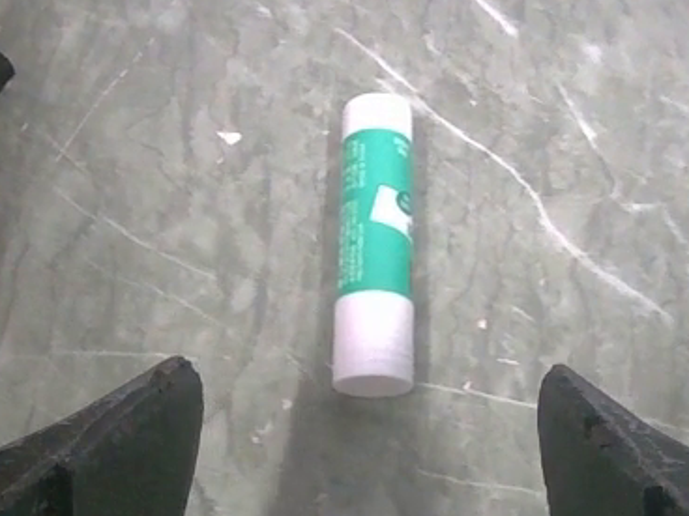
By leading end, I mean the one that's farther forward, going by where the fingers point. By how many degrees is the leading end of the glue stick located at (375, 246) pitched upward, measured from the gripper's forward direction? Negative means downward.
18

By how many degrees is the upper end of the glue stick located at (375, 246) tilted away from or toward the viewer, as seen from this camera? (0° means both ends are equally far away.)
away by 25 degrees

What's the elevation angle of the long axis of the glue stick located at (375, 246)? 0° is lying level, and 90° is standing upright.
2 degrees

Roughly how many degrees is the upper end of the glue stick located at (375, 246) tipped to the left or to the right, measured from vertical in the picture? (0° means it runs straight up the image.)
right by 1 degree

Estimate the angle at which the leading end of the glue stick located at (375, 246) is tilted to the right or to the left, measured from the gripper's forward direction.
0 degrees

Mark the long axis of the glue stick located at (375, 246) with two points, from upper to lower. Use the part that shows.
(377, 94) and (372, 397)

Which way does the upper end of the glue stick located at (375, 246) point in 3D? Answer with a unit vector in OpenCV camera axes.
x=0.03, y=-0.92, z=0.40

